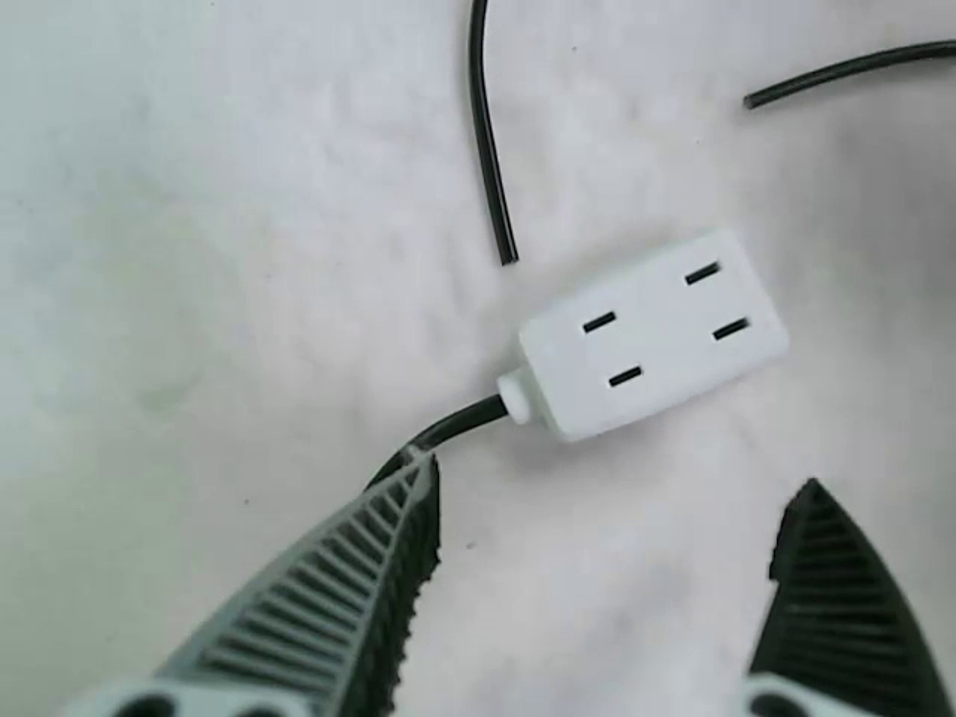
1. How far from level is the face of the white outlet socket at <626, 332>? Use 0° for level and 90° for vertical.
1°
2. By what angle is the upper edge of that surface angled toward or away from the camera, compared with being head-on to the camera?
6° away from the camera
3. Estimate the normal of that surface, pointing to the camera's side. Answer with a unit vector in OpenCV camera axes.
[-0.16, -0.06, -0.99]
